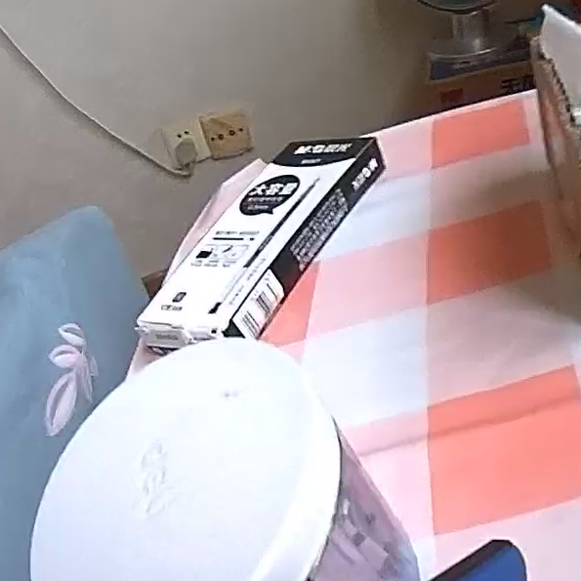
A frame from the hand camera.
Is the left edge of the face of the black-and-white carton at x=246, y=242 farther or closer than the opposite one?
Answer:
Farther.
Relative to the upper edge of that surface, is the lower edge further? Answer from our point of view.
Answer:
No.
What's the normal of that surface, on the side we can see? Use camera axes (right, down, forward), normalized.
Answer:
[-0.38, -0.75, -0.53]
